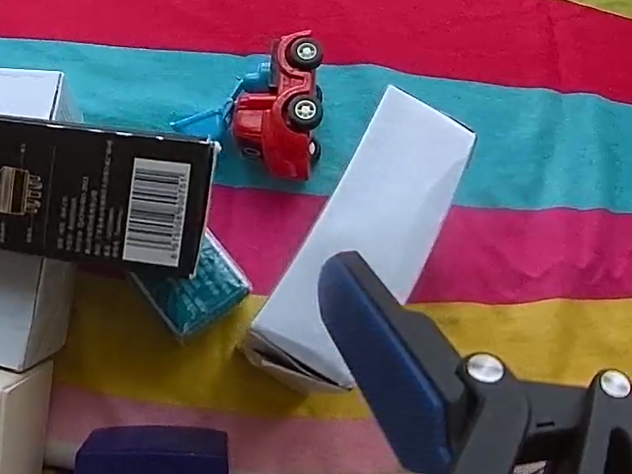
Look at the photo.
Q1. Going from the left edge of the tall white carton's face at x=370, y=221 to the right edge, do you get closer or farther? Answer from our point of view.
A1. farther

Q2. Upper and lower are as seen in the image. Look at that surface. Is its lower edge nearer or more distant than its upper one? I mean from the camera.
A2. nearer

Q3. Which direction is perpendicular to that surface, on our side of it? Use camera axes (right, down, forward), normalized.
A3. (0.18, -0.28, -0.94)

